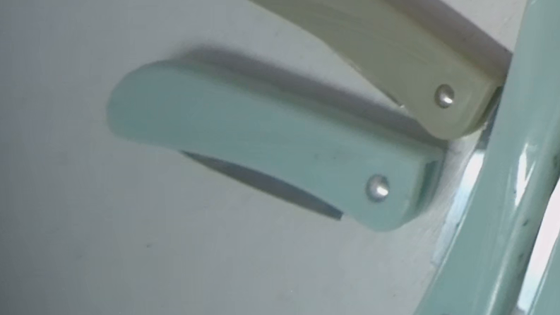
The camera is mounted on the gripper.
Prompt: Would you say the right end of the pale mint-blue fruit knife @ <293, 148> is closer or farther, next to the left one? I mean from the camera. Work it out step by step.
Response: Ends: right <427, 202>; left <121, 81>
Axis, left to right (right, down, forward): x=0.69, y=0.40, z=-0.61
Result: closer

